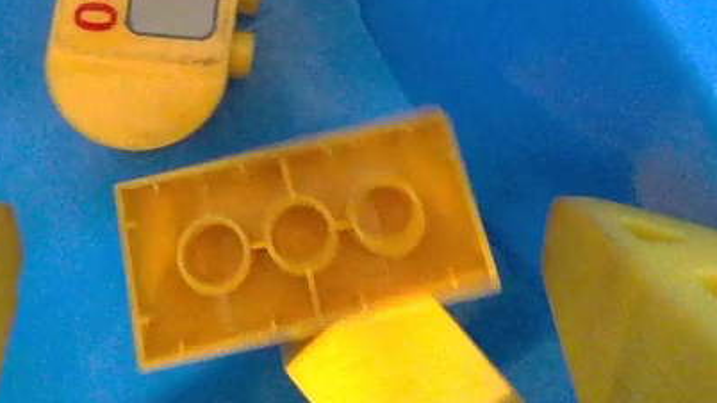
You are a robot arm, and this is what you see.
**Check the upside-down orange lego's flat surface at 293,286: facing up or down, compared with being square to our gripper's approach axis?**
Up.

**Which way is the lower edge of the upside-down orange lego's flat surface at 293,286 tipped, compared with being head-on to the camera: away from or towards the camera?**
Away.

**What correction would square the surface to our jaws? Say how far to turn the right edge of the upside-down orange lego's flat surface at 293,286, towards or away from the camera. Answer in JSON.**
{"turn": "towards", "degrees": 1}

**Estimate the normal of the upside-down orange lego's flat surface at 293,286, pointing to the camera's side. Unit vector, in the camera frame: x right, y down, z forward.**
[0.13, 0.09, -0.99]

